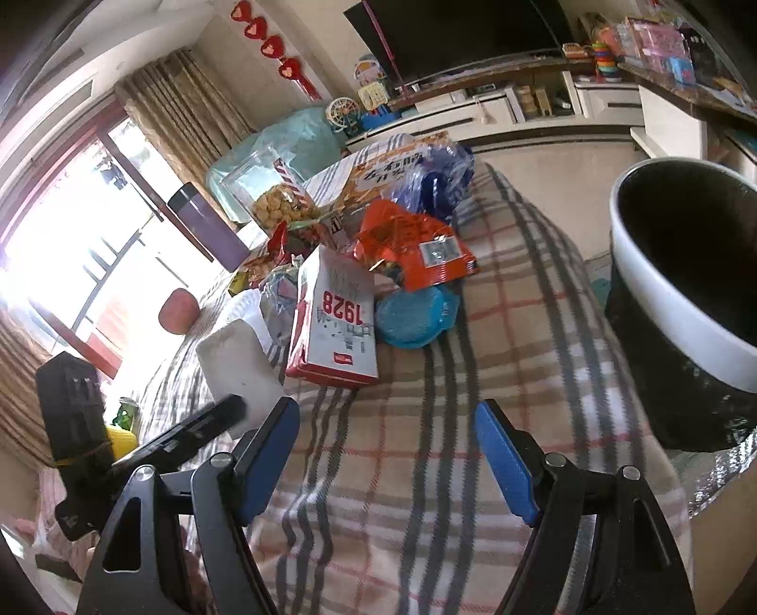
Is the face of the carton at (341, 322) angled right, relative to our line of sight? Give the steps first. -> Normal (right, down, forward): (0.62, -0.39, -0.68)
Result: Yes.
